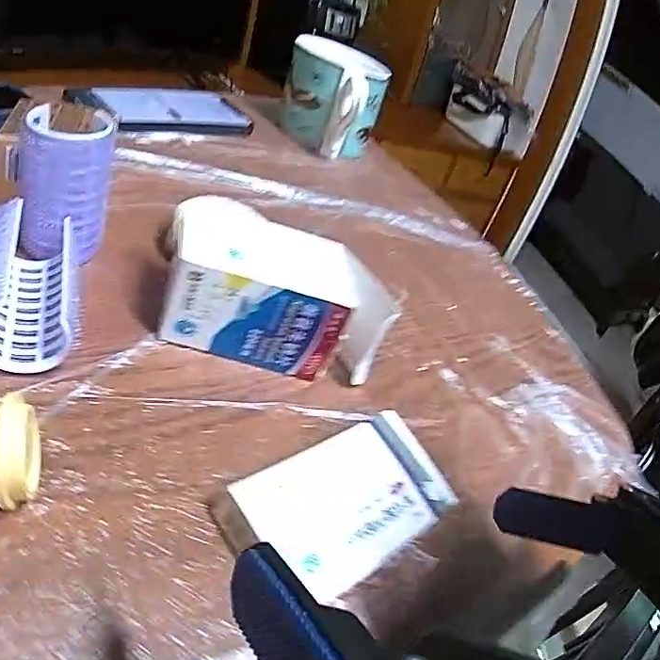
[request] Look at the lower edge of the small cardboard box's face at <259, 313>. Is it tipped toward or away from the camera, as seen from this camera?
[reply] Away.
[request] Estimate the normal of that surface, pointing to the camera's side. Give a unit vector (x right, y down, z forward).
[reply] [0.12, 0.64, -0.76]
